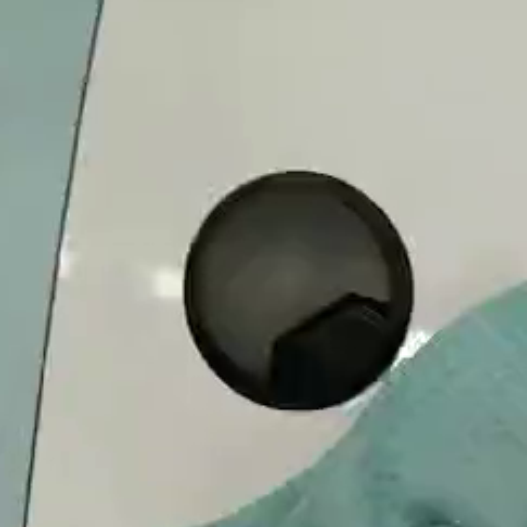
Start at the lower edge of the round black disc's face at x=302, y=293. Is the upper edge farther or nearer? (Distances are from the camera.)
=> Farther
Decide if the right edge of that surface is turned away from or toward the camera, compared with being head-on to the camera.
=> Toward
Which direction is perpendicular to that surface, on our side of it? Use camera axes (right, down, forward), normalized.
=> [-0.36, -0.35, -0.87]
